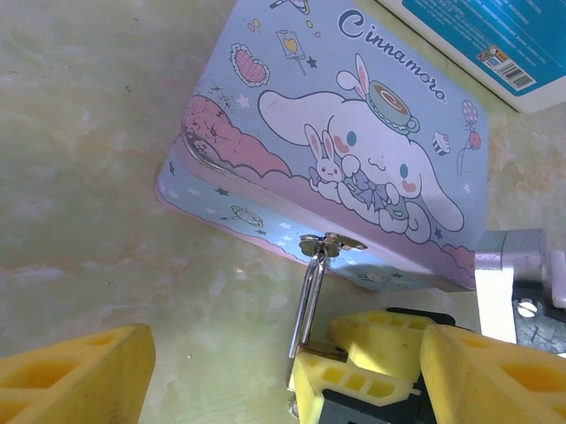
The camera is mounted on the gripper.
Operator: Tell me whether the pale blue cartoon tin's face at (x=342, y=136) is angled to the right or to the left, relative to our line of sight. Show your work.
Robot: Normal (right, down, forward): [0.47, -0.22, -0.85]
Result: Right.
